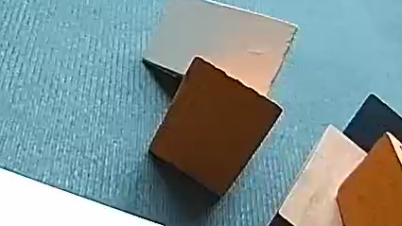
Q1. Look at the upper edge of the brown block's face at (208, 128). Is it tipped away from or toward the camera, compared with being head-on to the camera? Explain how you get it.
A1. Normal (right, down, forward): [-0.33, 0.53, -0.78]
Result: Toward the camera

